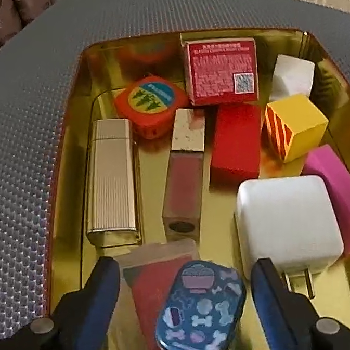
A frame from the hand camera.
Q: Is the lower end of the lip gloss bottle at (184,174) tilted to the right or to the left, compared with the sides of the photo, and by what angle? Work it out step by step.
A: Ends: lower (180,241); upper (189,108)
Result: 4° to the left
